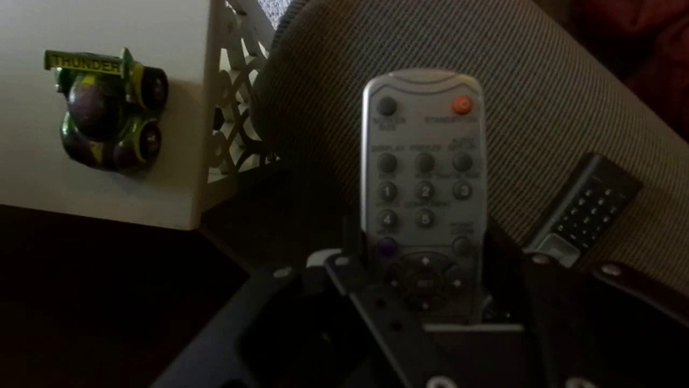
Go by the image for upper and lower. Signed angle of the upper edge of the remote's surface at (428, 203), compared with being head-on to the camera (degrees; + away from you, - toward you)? -2
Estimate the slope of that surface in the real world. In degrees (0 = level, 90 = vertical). 6 deg
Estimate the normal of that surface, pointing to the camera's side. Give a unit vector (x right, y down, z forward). (-0.02, 0.01, -1.00)
